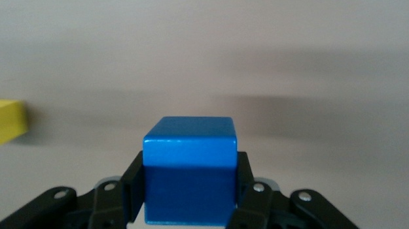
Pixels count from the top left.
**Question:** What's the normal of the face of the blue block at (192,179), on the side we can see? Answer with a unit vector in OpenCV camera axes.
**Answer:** x=-0.04, y=0.16, z=-0.99

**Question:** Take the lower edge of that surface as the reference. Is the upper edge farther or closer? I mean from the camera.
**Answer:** closer

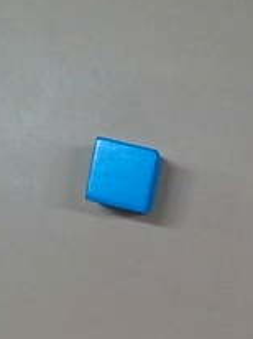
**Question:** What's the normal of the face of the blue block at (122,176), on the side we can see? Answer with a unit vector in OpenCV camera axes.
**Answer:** x=-0.10, y=-0.11, z=-0.99

